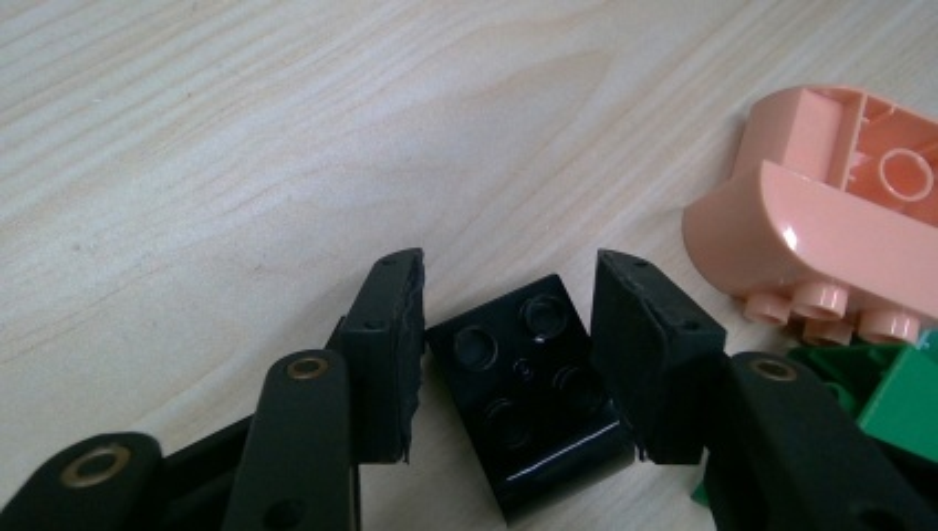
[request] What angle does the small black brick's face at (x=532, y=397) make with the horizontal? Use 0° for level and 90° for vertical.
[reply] 1°
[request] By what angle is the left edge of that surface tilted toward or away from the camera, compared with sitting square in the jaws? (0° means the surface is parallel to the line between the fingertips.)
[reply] 3° toward the camera
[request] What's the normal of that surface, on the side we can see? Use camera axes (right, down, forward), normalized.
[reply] [0.06, -0.21, -0.98]
